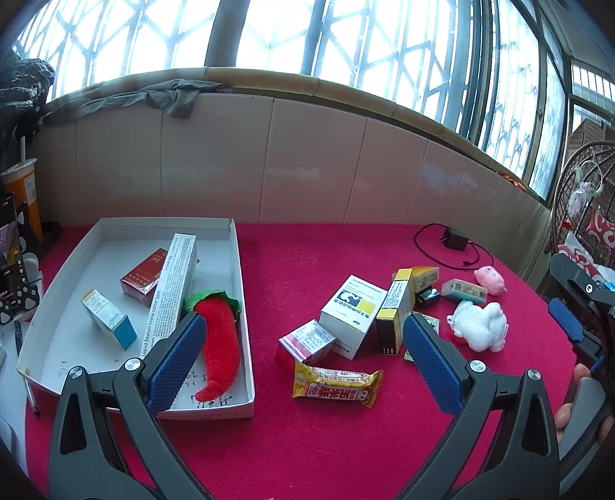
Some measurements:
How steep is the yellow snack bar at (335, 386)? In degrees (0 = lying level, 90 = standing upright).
6 deg

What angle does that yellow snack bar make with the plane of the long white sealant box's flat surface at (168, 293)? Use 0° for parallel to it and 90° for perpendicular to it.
2 deg

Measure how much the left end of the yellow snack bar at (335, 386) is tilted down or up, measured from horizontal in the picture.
8 deg up

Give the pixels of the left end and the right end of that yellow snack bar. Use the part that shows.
(291, 378) and (380, 391)

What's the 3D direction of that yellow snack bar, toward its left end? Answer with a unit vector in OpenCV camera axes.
(-0.96, -0.26, -0.06)

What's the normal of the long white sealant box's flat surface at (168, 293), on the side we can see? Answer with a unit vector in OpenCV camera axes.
(0.27, -0.75, -0.60)

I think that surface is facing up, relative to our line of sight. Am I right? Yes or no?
yes

